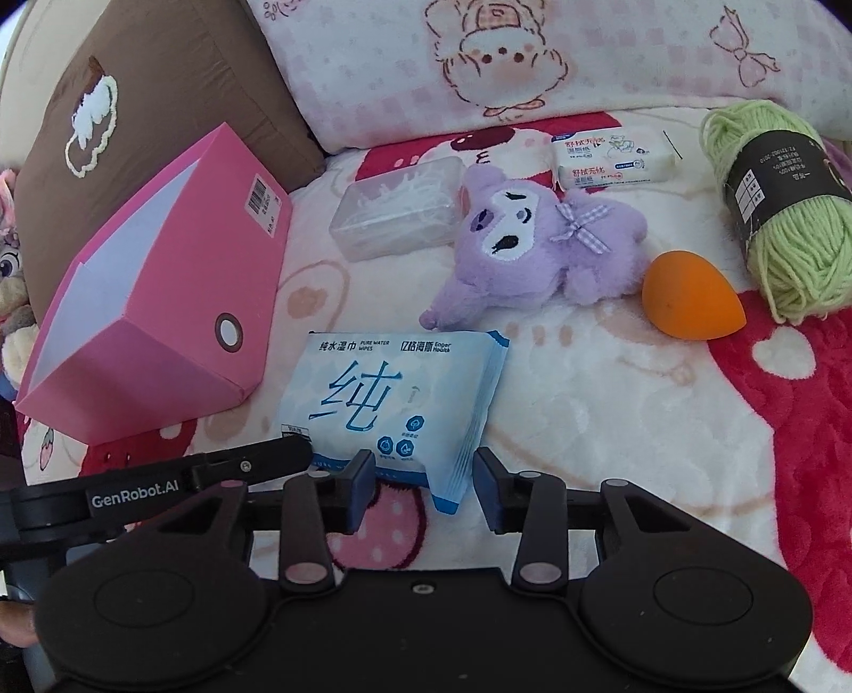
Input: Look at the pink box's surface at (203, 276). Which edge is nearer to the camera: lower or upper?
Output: Lower.
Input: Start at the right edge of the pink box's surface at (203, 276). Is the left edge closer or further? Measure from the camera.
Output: Closer.
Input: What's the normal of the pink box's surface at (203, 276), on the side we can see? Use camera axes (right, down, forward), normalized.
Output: (0.93, -0.24, -0.27)
